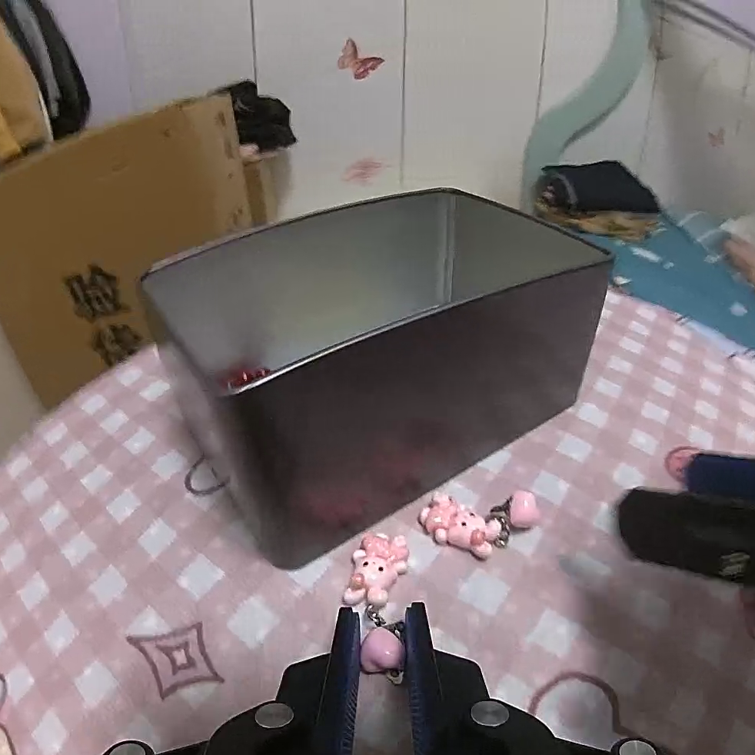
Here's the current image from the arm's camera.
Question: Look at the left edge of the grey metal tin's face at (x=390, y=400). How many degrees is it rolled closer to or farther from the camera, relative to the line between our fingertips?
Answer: 35° closer to the camera.

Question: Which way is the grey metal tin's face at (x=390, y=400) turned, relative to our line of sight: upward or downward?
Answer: Downward.

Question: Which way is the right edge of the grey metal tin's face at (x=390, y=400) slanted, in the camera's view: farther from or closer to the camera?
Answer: Farther from the camera.

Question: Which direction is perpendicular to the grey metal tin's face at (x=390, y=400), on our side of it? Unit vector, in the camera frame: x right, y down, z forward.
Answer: x=0.57, y=0.47, z=-0.67

